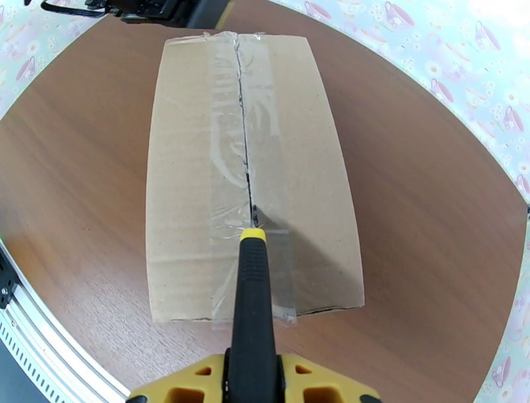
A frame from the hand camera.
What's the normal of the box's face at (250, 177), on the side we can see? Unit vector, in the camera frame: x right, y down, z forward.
x=0.10, y=-0.33, z=-0.94

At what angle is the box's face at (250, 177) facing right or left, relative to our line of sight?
4 degrees right.

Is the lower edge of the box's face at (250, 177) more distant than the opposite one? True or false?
False.

